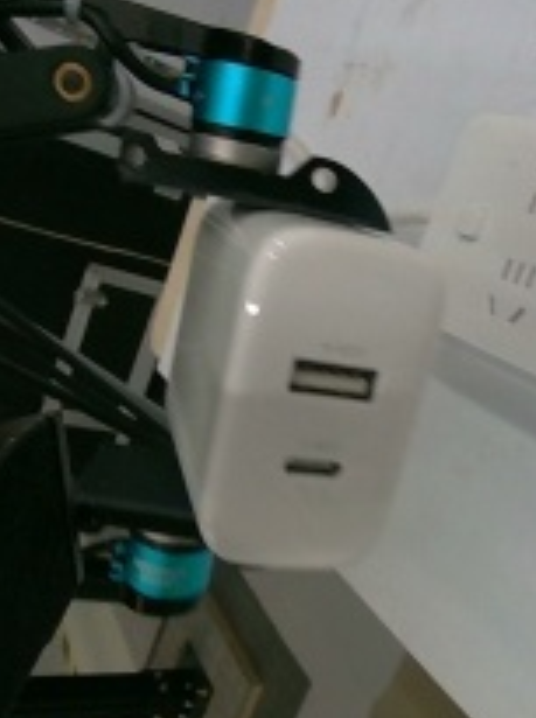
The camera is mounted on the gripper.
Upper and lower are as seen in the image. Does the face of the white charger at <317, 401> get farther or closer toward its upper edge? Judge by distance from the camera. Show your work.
Normal (right, down, forward): x=0.16, y=0.29, z=-0.94
Result: closer

